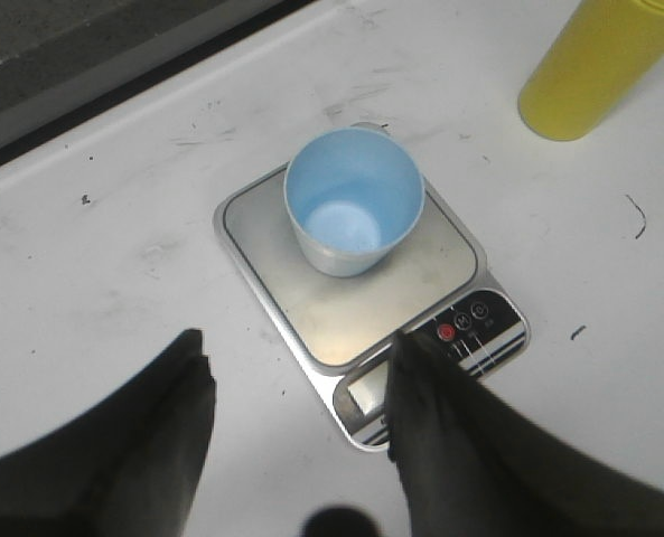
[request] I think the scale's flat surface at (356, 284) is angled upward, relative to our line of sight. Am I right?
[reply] yes
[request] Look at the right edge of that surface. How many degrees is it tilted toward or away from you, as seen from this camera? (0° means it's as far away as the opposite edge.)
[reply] away from me by 7 degrees
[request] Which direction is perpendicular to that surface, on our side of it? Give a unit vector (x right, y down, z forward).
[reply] [0.08, -0.27, -0.96]
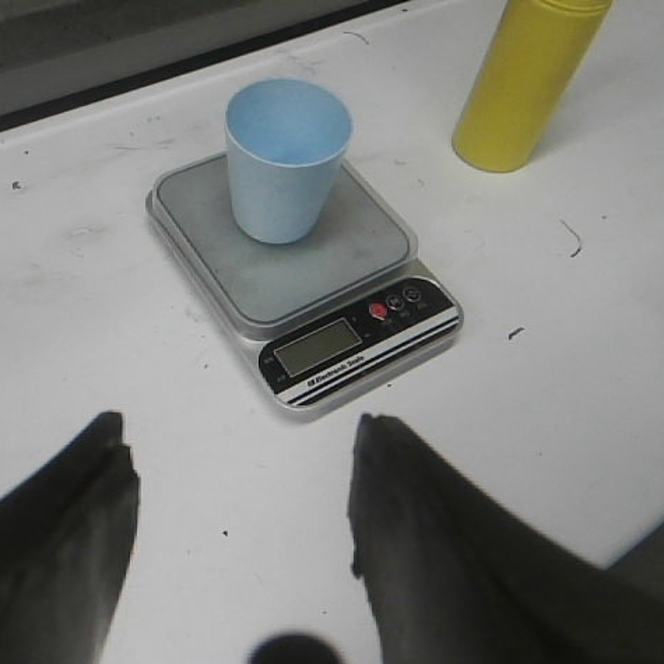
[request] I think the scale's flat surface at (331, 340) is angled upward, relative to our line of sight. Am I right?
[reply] yes
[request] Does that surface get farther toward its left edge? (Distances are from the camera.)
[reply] no
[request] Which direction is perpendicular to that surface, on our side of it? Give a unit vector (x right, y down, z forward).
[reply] [0.24, -0.45, -0.86]
